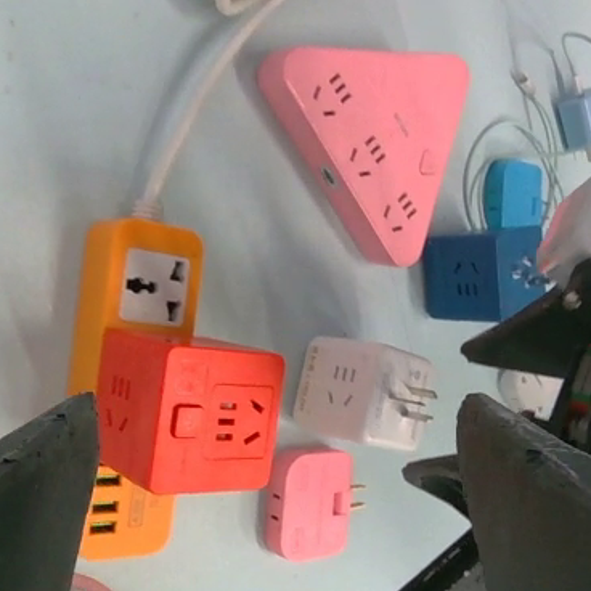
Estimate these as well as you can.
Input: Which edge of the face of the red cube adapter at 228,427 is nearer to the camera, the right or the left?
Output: the left edge
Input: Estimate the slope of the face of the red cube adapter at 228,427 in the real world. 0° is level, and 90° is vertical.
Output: 2°
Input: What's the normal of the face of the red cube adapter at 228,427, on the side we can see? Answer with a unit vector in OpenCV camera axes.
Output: [0.63, 0.06, -0.78]
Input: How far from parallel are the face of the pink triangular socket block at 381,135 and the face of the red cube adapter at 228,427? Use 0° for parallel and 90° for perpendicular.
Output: 10°
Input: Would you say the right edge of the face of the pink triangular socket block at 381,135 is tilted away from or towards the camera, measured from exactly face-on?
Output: away from the camera
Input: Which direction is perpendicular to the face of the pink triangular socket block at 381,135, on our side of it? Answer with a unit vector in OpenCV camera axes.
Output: [0.51, 0.15, -0.85]
